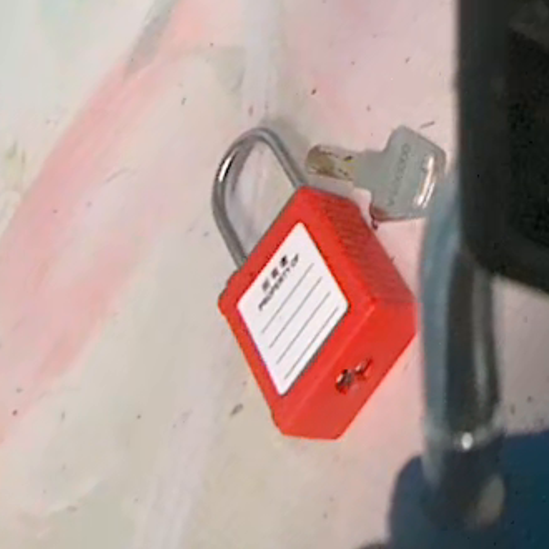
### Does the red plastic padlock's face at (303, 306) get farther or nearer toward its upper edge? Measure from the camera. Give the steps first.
Normal (right, down, forward): x=-0.74, y=-0.19, z=-0.64
Result: Farther

